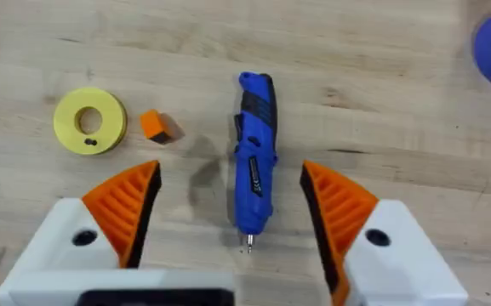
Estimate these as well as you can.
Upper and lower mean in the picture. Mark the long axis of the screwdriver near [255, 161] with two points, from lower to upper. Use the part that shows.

[249, 251] and [261, 72]

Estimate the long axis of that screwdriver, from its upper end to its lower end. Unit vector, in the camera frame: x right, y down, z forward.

[-0.07, 0.99, -0.08]

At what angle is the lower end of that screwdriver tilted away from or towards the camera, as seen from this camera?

towards by 4°

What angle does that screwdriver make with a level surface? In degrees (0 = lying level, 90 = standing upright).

3°

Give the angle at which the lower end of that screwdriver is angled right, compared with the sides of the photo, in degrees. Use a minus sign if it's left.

-4

